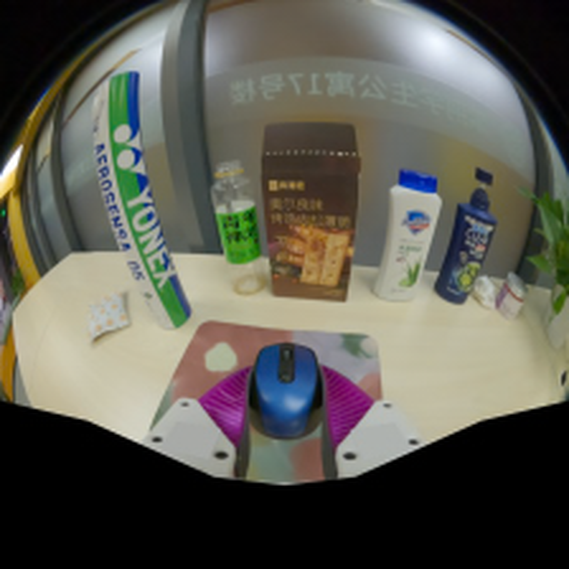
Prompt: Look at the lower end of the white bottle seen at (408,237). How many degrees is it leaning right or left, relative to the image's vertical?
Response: 13 deg left

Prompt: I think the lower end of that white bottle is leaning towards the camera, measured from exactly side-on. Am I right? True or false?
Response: false

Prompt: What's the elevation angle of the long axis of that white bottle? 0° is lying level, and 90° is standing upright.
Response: 88 deg

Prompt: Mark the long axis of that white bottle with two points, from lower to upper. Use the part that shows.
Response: (390,301) and (420,172)

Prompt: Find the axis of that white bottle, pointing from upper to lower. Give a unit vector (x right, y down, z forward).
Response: [0.03, 0.80, 0.60]

